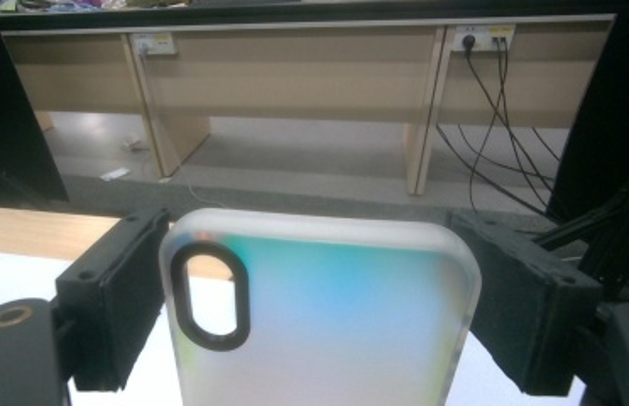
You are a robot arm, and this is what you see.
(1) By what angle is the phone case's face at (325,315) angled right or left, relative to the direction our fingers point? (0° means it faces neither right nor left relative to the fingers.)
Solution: Left by 7°.
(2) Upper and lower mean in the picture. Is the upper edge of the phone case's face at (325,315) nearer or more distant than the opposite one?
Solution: Nearer.
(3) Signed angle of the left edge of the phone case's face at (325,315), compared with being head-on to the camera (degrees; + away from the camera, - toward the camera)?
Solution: -1
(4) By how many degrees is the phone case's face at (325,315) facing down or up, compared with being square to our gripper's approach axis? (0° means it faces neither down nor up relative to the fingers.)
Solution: Down by 4°.
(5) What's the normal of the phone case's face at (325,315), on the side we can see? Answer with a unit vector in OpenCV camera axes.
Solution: x=-0.01, y=0.36, z=-0.93
